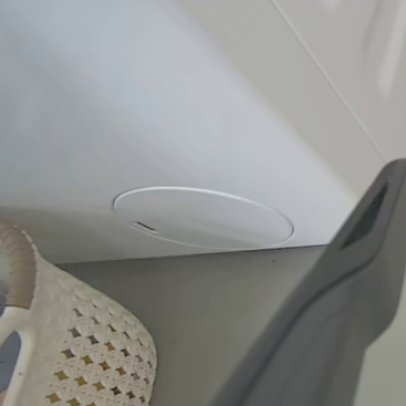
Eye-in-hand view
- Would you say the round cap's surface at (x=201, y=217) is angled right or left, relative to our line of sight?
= left
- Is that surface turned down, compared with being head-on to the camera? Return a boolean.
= true
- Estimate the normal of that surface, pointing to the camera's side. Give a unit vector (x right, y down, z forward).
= x=-0.24, y=0.90, z=-0.36
